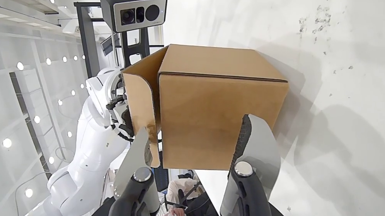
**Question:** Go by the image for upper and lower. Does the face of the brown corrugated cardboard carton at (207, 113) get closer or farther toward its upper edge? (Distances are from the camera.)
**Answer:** closer

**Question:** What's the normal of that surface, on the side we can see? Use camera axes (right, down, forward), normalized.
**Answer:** (-0.03, 0.46, -0.89)

